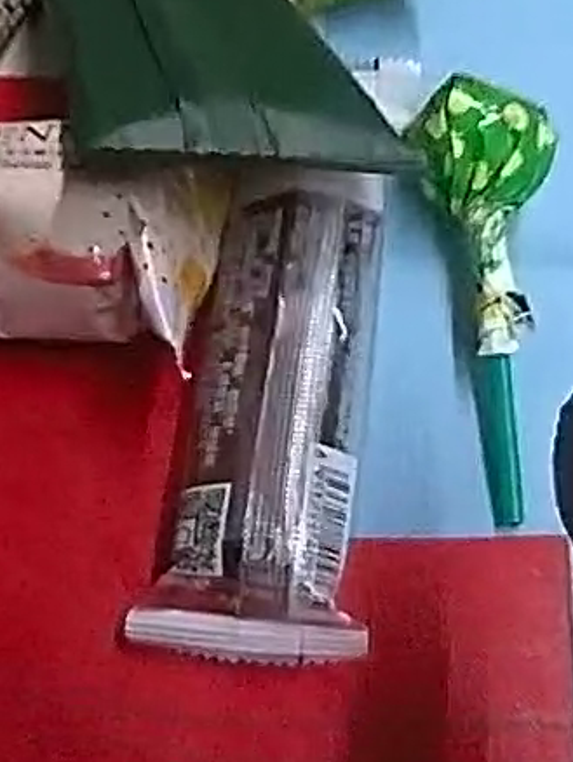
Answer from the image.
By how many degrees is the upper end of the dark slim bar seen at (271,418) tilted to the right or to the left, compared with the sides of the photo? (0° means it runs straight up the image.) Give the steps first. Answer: Ends: upper (302,168); lower (236,665)
Result: right by 8 degrees
